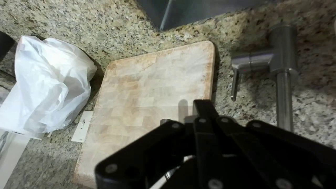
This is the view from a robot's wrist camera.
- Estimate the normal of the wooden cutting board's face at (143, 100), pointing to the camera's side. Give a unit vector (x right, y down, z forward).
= x=-0.53, y=-0.38, z=-0.76
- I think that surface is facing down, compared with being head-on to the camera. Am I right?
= No.
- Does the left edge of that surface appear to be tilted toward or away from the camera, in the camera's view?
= Away from the camera.
